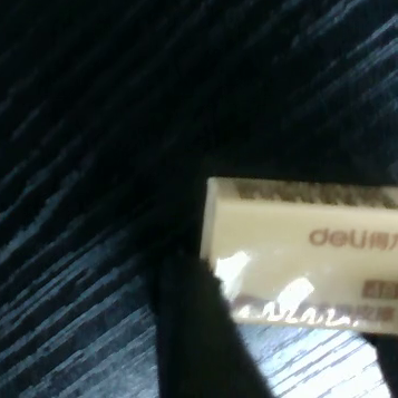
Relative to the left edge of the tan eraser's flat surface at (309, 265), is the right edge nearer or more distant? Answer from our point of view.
More distant
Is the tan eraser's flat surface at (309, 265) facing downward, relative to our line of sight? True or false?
True
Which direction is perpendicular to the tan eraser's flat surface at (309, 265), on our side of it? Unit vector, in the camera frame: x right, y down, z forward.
(0.13, 0.30, -0.95)
